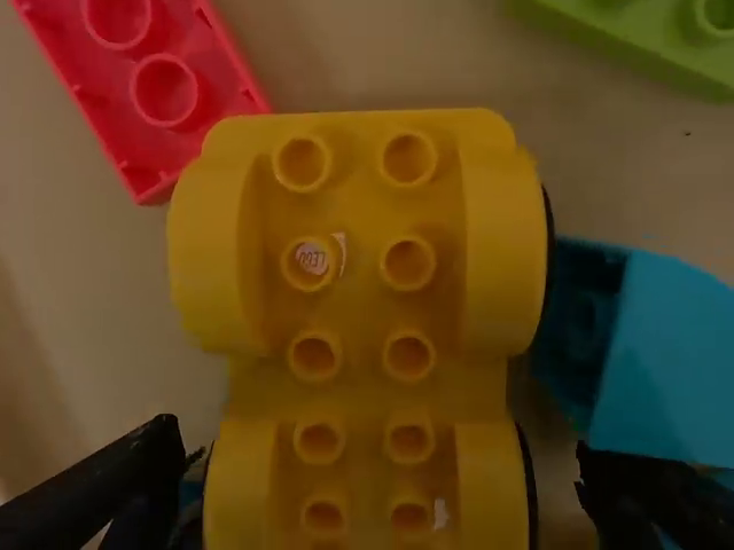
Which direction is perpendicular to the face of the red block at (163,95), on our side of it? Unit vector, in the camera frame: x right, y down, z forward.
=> x=-0.02, y=0.18, z=-0.98
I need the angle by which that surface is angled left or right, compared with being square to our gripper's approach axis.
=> 0 deg
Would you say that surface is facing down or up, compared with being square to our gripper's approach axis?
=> Up
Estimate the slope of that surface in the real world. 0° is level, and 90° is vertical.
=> 3 deg
